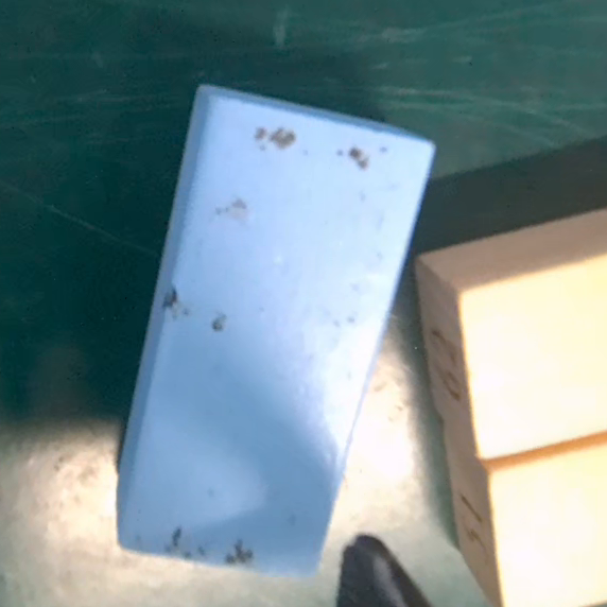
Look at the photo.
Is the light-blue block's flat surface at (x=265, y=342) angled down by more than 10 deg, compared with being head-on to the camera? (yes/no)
yes
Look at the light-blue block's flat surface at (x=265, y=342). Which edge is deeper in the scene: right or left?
right
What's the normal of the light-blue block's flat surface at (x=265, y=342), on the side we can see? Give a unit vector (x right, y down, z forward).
[0.21, 0.37, -0.91]
